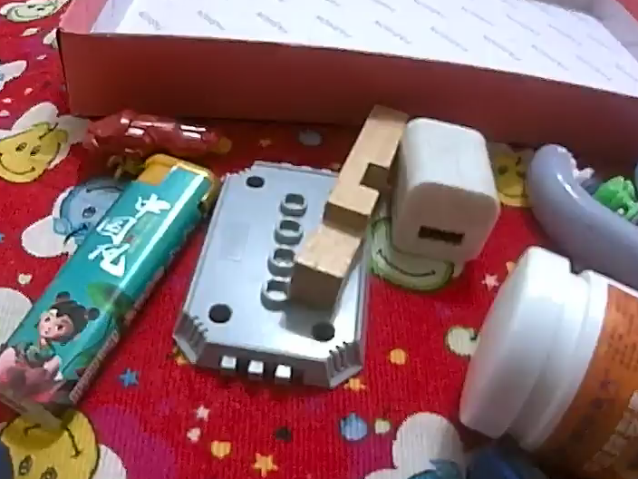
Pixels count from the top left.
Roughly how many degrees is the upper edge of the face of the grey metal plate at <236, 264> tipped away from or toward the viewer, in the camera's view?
away from the viewer by 40°
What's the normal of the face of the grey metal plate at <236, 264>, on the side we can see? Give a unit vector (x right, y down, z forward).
(0.11, -0.67, -0.73)
